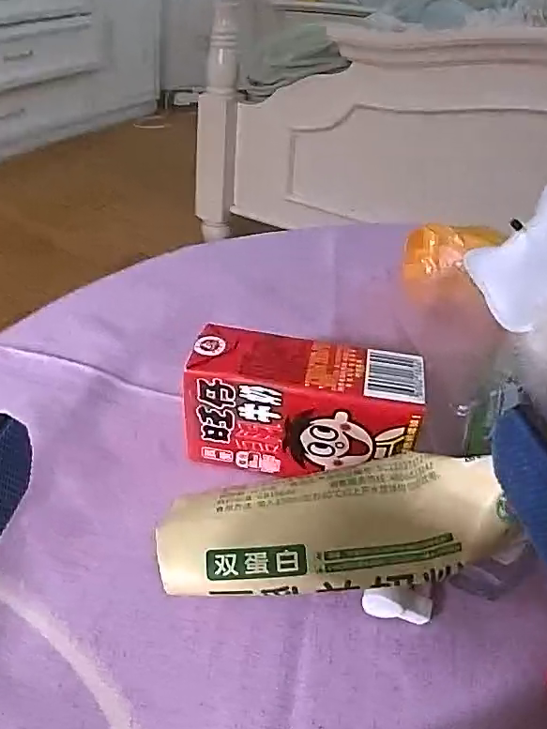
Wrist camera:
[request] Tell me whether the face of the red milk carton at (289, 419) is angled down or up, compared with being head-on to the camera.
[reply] down
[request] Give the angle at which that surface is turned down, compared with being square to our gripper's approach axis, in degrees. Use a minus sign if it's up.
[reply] 12
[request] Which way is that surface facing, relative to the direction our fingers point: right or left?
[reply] left
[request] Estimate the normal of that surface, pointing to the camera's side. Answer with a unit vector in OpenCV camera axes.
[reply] (-0.17, 0.60, -0.78)
